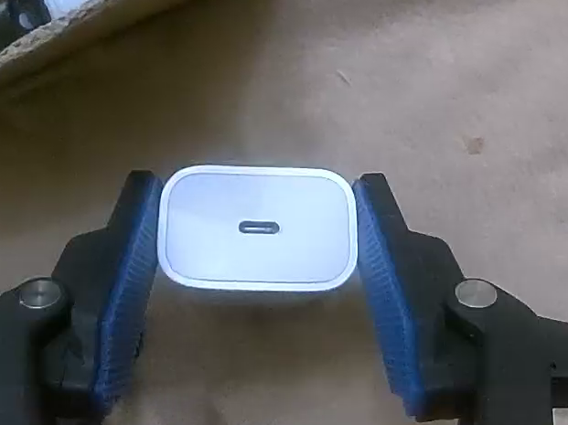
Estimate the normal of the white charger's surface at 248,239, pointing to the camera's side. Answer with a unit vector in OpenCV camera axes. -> (-0.04, 0.16, -0.99)
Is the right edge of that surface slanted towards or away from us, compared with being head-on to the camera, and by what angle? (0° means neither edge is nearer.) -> Towards by 6°.
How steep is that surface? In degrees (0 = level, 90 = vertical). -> 19°.
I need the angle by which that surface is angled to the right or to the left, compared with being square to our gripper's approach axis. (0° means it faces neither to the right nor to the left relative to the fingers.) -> Left by 5°.
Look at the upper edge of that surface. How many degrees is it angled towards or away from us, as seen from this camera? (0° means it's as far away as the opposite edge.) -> Towards by 12°.
